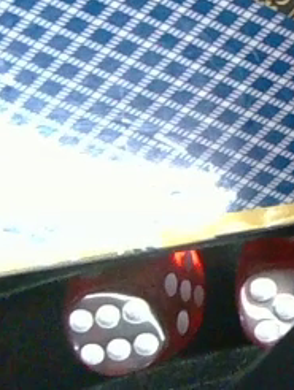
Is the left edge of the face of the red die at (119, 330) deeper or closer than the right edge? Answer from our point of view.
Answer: Deeper
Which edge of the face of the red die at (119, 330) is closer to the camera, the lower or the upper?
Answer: The upper edge
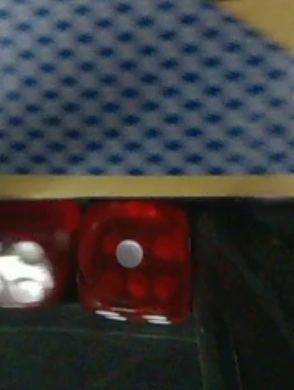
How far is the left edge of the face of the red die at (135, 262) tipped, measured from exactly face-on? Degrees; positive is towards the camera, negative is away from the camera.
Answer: -2
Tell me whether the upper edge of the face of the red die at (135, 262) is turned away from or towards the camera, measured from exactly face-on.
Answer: Towards the camera
